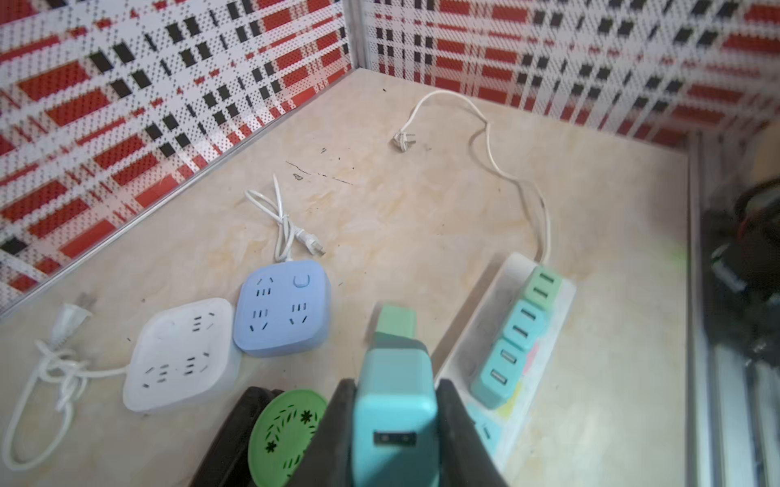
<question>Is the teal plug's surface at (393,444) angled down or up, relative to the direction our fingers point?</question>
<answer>up</answer>
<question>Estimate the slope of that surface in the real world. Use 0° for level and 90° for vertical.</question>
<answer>33°</answer>
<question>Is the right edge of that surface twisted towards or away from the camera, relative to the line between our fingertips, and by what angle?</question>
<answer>4° towards the camera</answer>
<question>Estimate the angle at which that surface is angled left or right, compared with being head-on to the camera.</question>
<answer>5° left</answer>
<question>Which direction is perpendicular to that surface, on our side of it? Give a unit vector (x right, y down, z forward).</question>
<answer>x=-0.08, y=-0.06, z=-0.99</answer>
